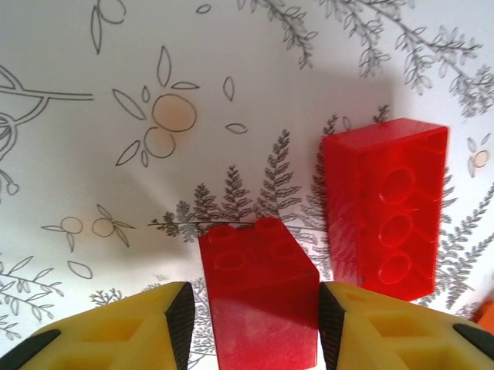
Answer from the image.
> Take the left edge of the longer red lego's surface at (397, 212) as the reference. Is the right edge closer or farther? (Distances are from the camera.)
Farther
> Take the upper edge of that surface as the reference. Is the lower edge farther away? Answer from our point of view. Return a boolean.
True
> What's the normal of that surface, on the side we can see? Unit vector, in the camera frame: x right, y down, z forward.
(0.21, 0.36, -0.91)
